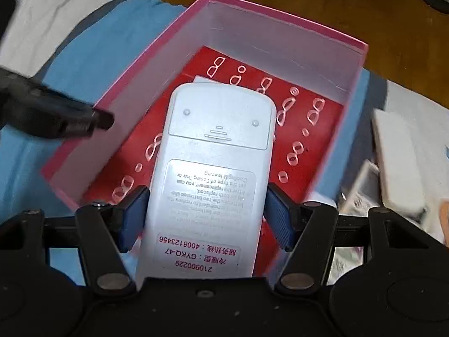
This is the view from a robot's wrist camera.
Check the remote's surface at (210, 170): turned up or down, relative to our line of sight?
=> Up
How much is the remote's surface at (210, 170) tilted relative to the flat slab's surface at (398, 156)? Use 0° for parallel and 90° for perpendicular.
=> 23°
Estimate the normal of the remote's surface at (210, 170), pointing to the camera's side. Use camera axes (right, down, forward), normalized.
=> x=0.03, y=-0.18, z=-0.98
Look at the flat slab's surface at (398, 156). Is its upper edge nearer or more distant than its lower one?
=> More distant
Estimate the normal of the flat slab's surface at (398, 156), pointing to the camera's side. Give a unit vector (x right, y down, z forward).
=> x=0.06, y=-0.55, z=-0.83
